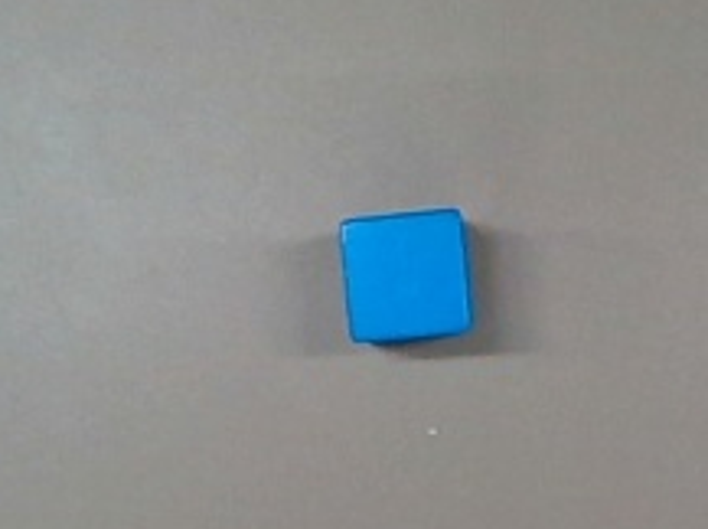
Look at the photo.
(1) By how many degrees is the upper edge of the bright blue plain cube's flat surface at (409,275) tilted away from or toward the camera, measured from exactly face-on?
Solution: away from the camera by 1 degree
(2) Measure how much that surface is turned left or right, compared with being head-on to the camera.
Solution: left by 1 degree
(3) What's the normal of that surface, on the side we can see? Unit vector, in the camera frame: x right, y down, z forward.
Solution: (-0.07, -0.03, -1.00)
